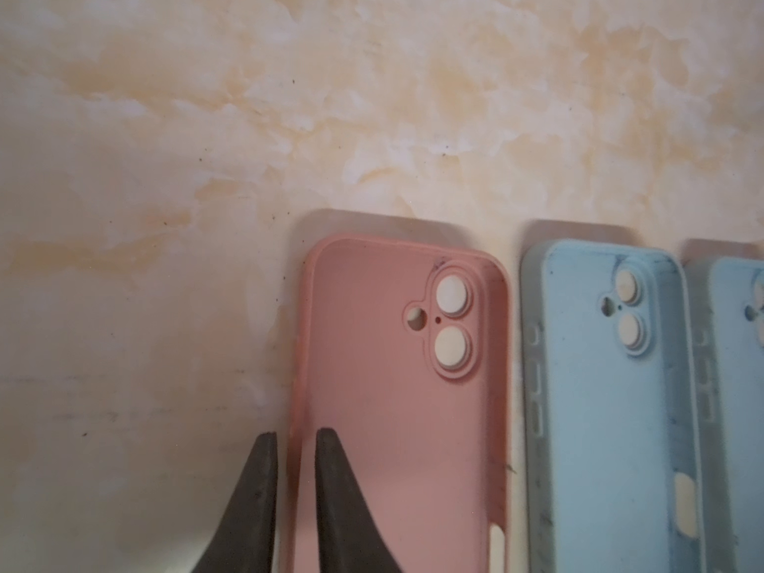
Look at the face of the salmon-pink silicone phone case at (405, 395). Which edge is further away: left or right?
right
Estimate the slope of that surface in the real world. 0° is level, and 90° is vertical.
3°
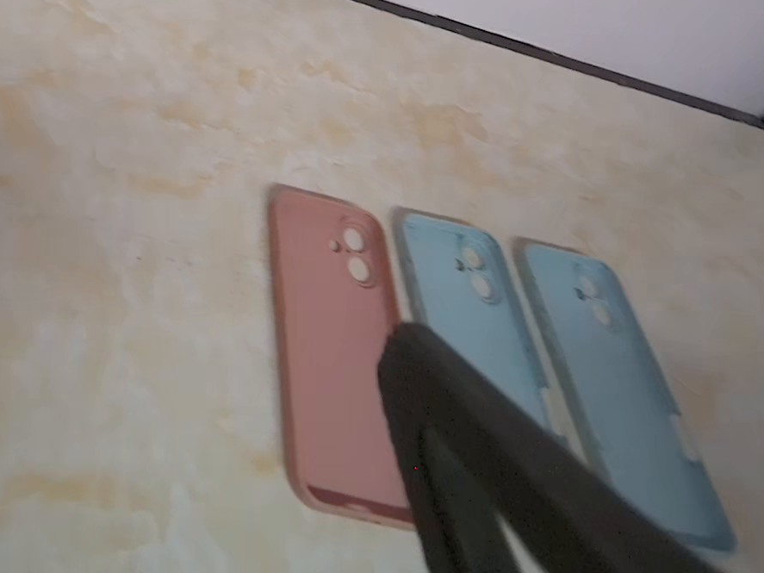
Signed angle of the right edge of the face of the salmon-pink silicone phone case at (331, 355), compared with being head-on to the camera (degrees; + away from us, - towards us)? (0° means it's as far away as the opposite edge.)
36
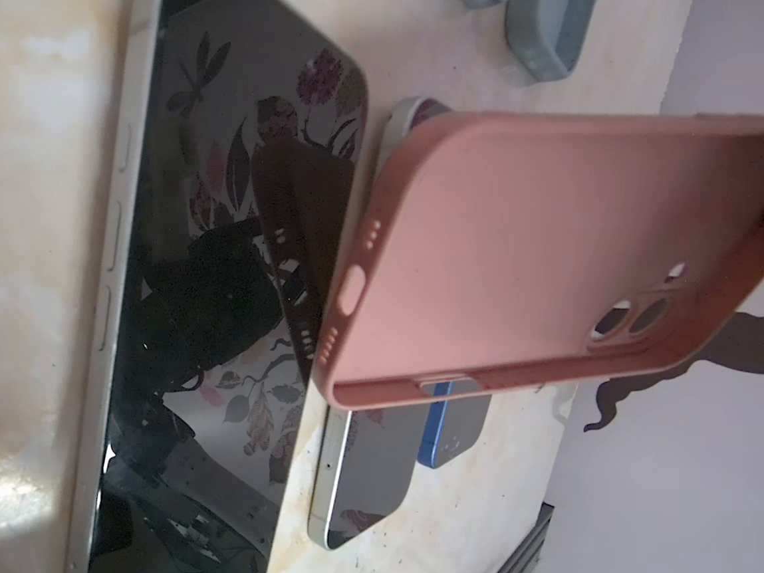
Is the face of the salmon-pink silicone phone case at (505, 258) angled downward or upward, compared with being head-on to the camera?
down
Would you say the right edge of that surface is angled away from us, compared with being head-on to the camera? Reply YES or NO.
YES
